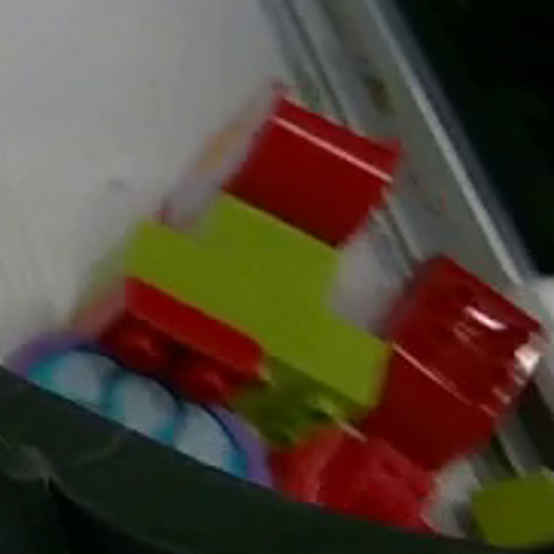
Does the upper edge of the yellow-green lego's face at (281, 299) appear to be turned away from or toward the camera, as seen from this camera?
Away

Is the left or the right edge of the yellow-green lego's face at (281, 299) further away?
Right

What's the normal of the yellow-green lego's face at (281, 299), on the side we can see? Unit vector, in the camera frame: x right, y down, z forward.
x=0.57, y=-0.45, z=-0.69

